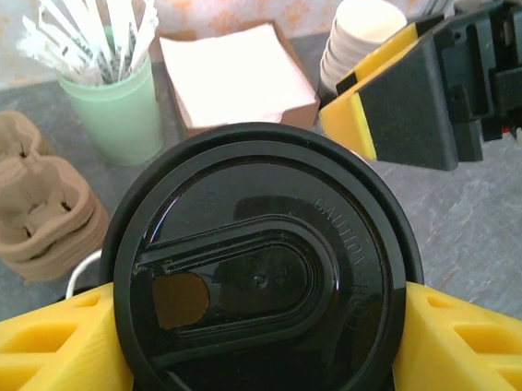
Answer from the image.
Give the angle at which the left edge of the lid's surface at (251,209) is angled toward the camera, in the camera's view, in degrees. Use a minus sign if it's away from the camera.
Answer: 0
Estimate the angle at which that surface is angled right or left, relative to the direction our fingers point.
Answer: 4° right.
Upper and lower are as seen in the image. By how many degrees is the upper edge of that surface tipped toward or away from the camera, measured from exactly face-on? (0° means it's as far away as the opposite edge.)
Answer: 7° away from the camera.
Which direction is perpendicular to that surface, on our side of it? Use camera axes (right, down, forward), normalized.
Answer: [0.03, -0.17, -0.99]
